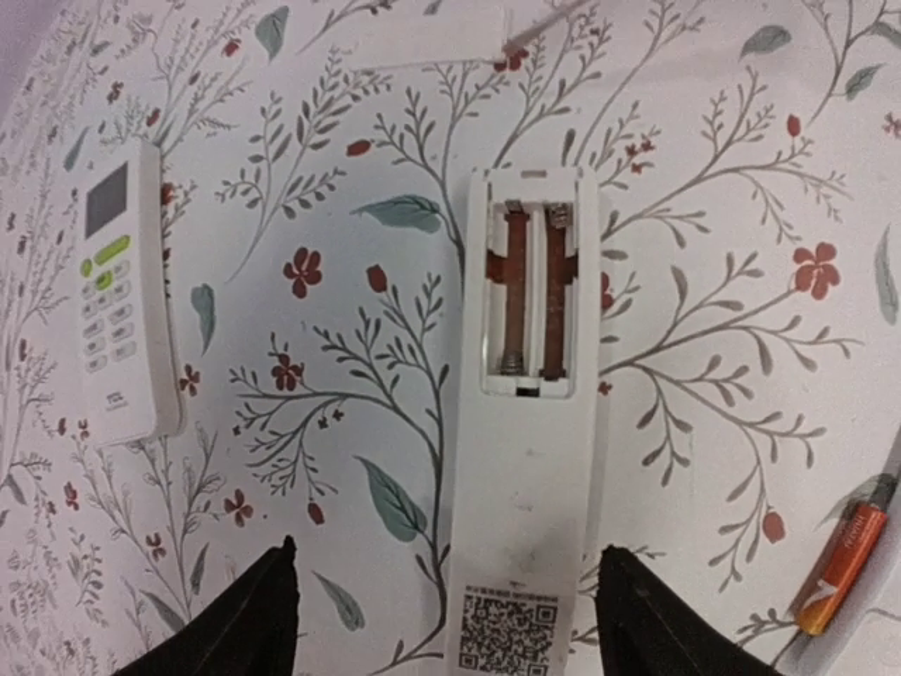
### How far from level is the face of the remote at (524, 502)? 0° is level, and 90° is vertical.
0°.

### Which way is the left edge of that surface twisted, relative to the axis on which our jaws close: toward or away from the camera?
Away.

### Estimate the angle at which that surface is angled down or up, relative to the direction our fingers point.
Up by 31°.

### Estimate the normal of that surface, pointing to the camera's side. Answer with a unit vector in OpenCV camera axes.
[-0.27, -0.07, -0.96]

